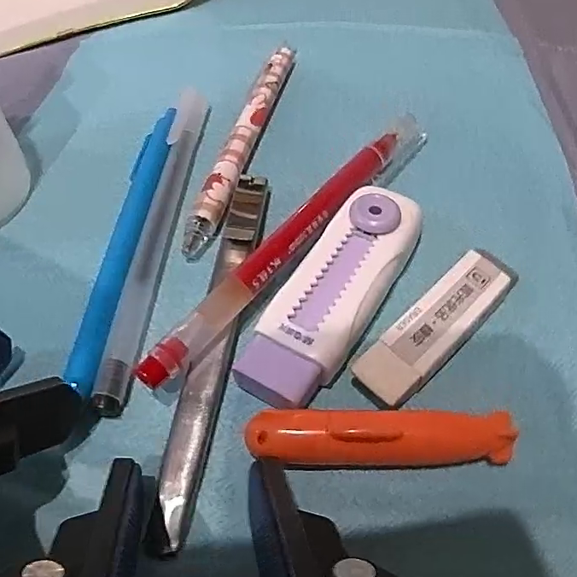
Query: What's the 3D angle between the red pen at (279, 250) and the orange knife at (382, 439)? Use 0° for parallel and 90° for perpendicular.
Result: 54 deg
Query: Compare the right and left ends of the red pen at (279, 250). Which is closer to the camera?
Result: Left
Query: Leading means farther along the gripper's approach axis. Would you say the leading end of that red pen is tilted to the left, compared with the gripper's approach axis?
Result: No
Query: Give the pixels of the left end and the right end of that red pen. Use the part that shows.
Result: (143, 384) and (413, 117)
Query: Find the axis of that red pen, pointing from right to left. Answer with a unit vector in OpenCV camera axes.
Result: (-0.60, 0.63, -0.50)
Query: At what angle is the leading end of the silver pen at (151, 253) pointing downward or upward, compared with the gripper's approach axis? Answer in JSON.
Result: {"direction": "up", "degrees": 44}
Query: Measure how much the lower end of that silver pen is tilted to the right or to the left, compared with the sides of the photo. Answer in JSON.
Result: {"direction": "left", "degrees": 16}
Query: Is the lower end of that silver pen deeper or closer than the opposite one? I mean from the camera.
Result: Closer
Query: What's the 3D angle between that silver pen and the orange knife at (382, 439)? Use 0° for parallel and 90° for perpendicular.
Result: 87 deg
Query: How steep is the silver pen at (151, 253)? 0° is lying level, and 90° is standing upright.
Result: 1 deg
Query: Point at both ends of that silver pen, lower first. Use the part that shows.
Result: (106, 417) and (200, 92)
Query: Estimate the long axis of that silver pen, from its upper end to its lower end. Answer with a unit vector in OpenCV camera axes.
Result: (-0.07, 0.79, -0.61)
